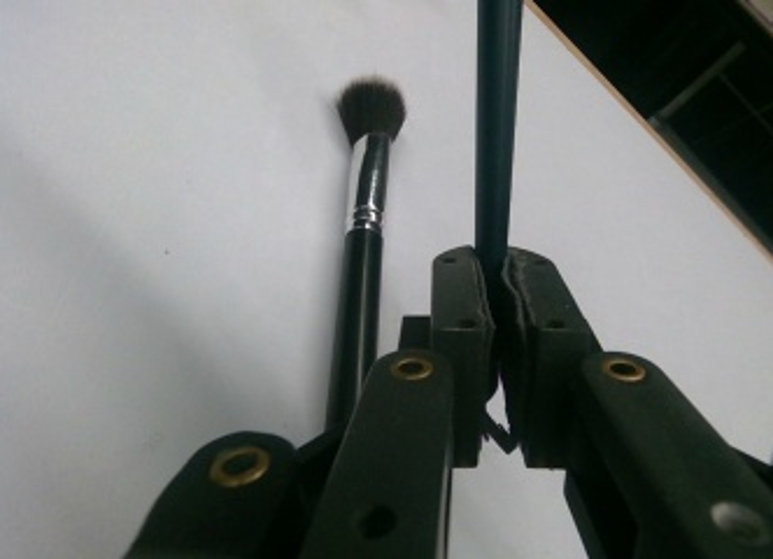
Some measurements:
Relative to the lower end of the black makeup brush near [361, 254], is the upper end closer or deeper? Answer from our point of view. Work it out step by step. Ends: upper [377, 77]; lower [347, 428]
Axis, lower to upper (right, down, forward): x=0.04, y=-0.80, z=0.59
Result: Deeper
